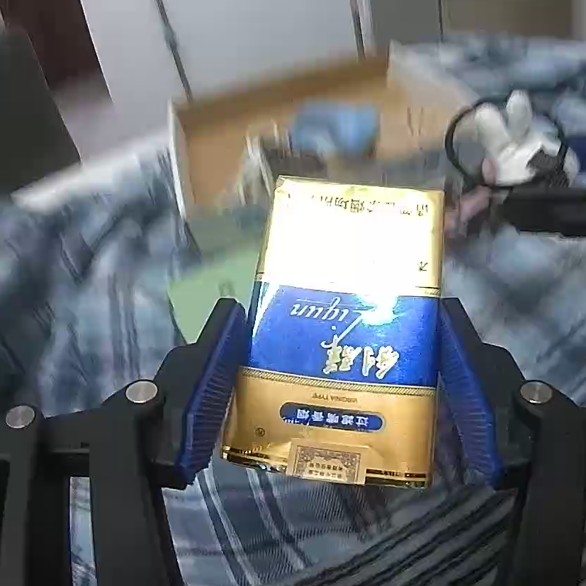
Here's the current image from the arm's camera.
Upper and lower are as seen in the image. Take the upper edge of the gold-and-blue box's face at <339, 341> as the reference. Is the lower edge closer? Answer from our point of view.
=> yes
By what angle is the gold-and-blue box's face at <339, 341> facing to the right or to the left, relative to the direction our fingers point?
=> to the left by 7°
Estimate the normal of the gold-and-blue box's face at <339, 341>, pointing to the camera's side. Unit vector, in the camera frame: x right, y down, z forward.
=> x=-0.16, y=-0.27, z=-0.95
